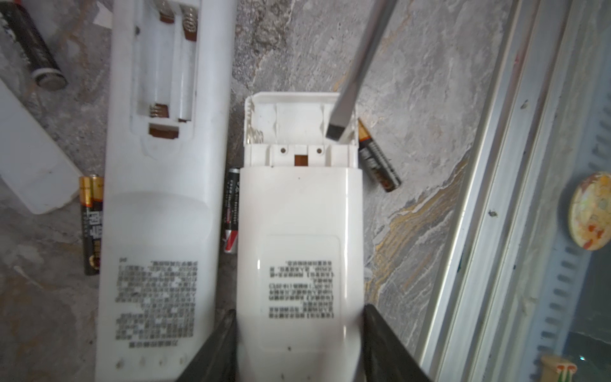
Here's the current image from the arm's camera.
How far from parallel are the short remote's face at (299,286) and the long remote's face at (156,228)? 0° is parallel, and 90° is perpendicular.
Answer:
14 degrees
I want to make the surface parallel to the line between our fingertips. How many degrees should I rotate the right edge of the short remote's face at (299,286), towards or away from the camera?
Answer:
Turn it 1 degree away from the camera
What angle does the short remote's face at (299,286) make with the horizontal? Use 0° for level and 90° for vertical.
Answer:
14 degrees
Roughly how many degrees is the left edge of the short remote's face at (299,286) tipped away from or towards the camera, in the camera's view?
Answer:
0 degrees
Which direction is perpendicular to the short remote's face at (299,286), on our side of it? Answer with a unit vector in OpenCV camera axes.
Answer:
x=0.03, y=-0.10, z=-0.99
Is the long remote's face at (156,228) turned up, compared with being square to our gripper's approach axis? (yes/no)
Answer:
Yes
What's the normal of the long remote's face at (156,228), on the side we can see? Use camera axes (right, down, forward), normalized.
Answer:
x=0.23, y=0.05, z=-0.97
